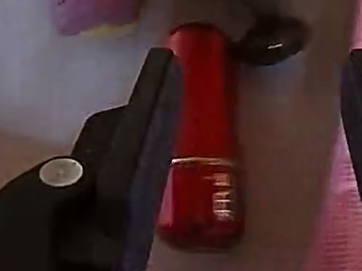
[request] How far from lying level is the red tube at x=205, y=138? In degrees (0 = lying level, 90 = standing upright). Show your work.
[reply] Ends: upper x=208, y=25; lower x=205, y=249
Axis, lower to upper (right, down, forward): (0.04, -0.94, 0.34)
Up: (-0.24, -0.32, -0.92)
Result: 2°.
